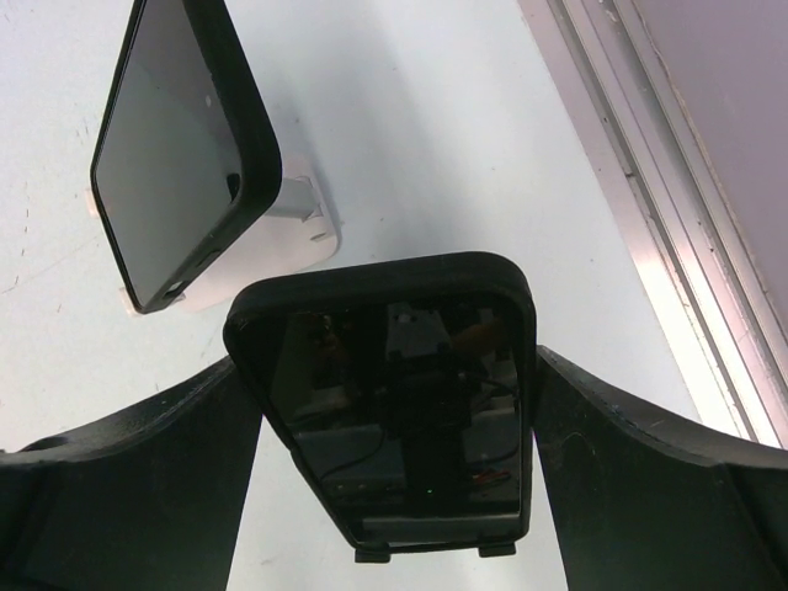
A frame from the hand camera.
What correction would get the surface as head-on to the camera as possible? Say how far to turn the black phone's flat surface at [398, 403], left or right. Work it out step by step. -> Normal (right, down, forward): [-0.02, 0.66, -0.76]
Result: Turn it right by 1 degree.
